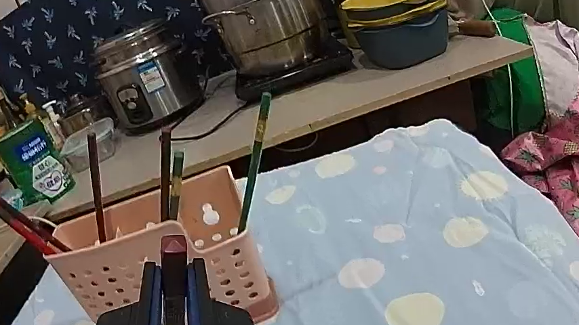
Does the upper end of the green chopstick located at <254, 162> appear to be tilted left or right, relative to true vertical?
right
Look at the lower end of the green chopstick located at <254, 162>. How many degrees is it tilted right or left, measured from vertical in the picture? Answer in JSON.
{"direction": "left", "degrees": 11}
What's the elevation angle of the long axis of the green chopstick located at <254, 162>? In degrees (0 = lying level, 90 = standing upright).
60°
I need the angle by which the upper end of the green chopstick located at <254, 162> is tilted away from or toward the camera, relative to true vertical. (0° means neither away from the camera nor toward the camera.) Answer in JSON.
{"direction": "away", "degrees": 2}
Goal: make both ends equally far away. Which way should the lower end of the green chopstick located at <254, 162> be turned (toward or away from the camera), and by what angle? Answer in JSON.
{"turn": "toward", "degrees": 19}
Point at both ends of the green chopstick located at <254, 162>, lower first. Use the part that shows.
<240, 234> and <267, 91>
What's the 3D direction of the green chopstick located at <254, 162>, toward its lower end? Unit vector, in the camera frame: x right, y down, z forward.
[-0.20, 0.93, 0.30]
